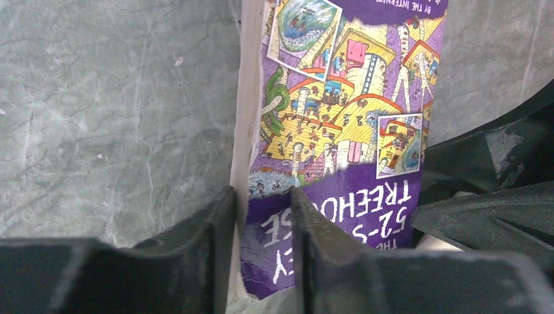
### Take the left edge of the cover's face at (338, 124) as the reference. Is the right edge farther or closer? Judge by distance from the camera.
Farther.

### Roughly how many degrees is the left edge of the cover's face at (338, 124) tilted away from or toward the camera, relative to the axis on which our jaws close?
26° toward the camera.

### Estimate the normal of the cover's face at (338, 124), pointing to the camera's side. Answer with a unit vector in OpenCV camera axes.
(0.44, 0.18, -0.88)

